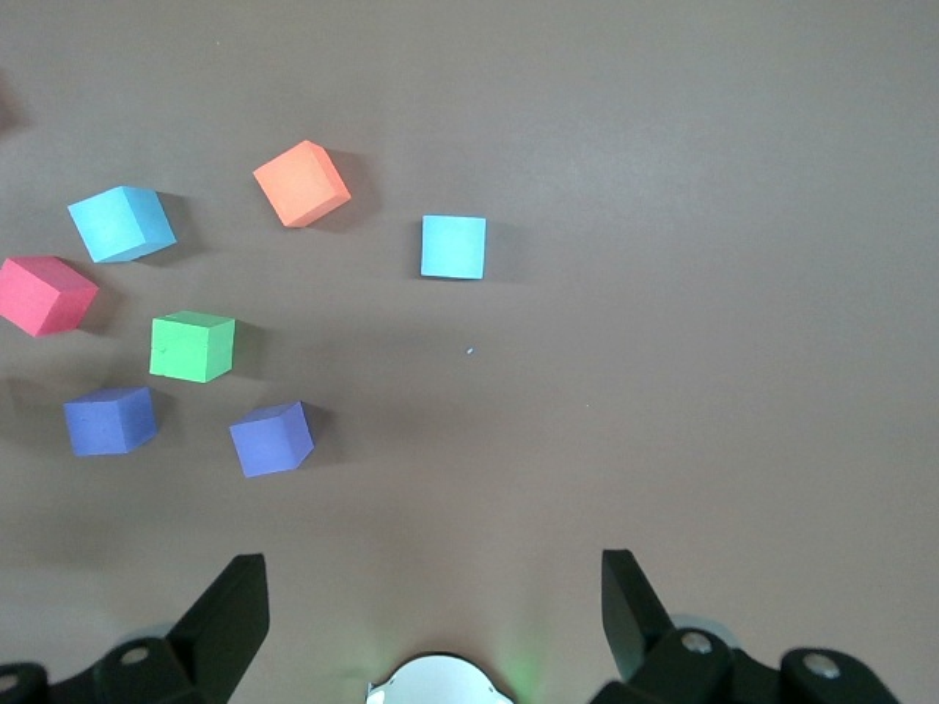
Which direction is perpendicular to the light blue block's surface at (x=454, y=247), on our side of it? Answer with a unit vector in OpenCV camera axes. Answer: [-0.06, 0.17, -0.98]
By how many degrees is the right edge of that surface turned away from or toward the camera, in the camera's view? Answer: toward by 5 deg
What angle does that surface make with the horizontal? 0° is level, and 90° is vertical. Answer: 2 deg
